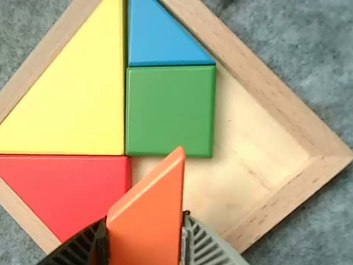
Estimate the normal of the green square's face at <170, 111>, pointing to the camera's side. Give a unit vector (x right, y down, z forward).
[-0.07, -0.02, -1.00]
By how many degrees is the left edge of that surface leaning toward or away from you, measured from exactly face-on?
5 degrees away.
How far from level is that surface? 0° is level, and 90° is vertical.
1 degree.
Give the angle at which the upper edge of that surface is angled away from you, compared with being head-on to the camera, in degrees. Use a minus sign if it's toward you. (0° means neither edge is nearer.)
5
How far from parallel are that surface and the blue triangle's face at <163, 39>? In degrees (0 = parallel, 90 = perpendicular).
2 degrees.
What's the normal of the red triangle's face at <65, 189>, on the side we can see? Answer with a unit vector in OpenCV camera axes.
[-0.08, -0.01, -1.00]
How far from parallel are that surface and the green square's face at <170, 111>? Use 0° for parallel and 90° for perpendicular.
1 degree.
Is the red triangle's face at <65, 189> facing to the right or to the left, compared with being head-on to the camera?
Left.
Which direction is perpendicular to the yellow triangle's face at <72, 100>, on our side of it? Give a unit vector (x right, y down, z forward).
[-0.09, -0.03, -1.00]
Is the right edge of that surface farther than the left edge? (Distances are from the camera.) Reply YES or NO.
NO
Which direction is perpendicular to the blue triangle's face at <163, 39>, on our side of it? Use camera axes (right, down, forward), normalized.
[-0.06, -0.05, -1.00]
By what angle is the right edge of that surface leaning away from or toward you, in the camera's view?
7 degrees toward.
